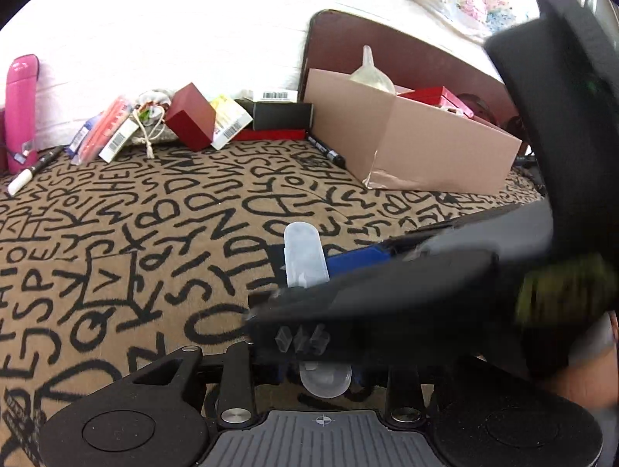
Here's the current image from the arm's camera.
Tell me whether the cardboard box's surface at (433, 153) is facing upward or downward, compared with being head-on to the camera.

Downward.

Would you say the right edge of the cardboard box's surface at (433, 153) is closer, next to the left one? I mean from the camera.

No.

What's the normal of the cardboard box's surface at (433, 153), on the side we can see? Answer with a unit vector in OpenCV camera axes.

[0.33, 0.62, -0.71]

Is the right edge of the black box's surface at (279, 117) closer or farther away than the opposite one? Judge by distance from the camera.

Farther away.

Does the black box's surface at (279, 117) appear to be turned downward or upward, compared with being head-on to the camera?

Downward.

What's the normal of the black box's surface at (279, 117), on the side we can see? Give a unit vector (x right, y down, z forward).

[0.51, 0.60, -0.62]

